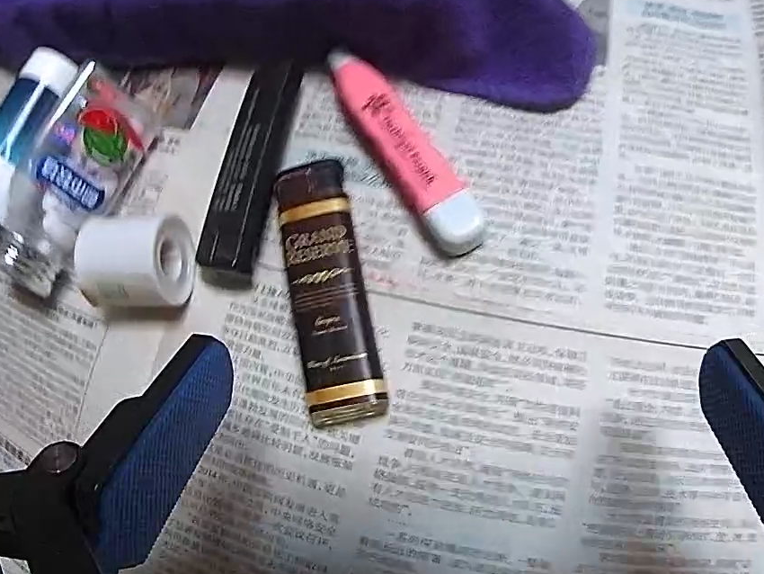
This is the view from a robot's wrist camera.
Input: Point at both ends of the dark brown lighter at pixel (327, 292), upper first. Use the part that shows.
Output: (305, 162) and (355, 420)
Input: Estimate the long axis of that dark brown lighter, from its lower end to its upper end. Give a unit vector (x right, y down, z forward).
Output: (-0.21, -0.92, 0.33)
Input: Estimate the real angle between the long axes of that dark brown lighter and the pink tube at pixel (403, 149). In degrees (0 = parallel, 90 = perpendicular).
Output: 17 degrees
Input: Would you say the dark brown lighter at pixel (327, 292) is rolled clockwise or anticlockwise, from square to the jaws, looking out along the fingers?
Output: Anticlockwise
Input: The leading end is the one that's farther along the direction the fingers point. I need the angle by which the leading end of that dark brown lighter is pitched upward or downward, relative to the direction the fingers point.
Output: Up by 46 degrees
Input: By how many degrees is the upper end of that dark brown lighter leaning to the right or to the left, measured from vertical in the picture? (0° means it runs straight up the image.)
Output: Left by 11 degrees
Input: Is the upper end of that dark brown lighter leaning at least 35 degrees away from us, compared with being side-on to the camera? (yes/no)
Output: No
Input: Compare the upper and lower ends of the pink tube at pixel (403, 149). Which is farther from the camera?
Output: Upper
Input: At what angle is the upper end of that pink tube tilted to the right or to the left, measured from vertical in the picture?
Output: Left by 35 degrees
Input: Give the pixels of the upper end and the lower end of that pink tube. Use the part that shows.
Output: (335, 50) and (473, 248)
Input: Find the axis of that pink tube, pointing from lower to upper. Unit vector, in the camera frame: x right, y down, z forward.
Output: (-0.49, -0.80, 0.33)
